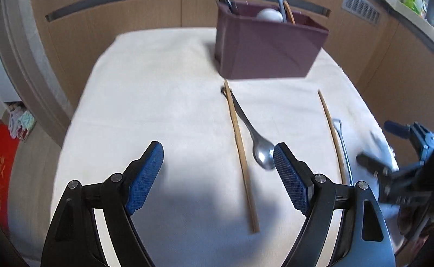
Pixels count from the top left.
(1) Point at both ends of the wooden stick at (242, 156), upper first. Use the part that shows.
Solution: (225, 79) and (256, 232)
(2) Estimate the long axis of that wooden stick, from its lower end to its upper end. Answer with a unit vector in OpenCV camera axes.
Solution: x=-0.11, y=-0.85, z=0.51
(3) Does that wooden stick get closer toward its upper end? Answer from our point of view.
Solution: No
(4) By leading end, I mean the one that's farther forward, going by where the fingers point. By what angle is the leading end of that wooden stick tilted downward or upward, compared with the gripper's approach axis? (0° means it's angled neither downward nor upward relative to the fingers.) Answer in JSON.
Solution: {"direction": "up", "degrees": 32}
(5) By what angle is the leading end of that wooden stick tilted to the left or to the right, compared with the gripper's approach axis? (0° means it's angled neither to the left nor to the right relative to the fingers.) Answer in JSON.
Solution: {"direction": "left", "degrees": 8}
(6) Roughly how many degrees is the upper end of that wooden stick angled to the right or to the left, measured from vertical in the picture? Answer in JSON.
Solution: {"direction": "left", "degrees": 12}
